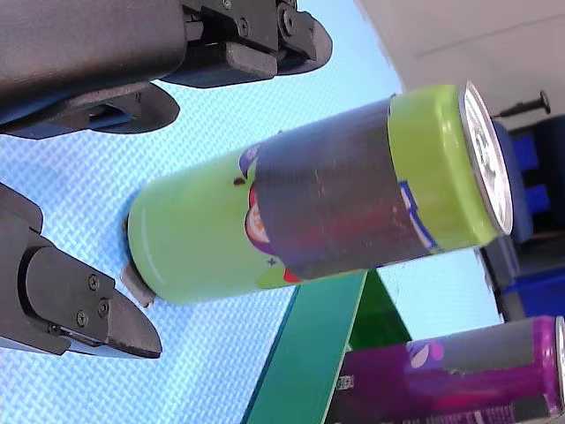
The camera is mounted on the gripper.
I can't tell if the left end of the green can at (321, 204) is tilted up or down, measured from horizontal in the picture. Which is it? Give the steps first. Ends: left (132, 257); right (502, 155)
Result: down
